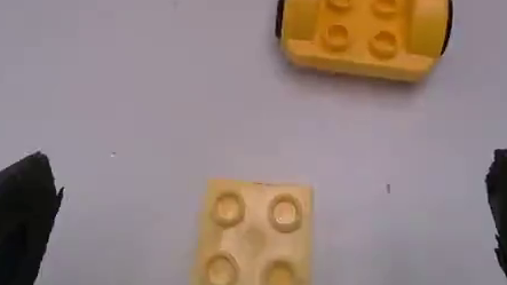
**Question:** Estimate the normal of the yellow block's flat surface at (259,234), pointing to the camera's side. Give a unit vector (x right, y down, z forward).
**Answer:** [-0.08, -0.23, -0.97]

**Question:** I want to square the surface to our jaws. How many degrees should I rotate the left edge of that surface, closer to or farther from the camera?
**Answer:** Turn it 2° closer to the camera.

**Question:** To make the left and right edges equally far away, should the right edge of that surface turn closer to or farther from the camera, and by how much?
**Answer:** Turn it 4° farther from the camera.

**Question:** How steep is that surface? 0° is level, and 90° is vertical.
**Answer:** 3°.

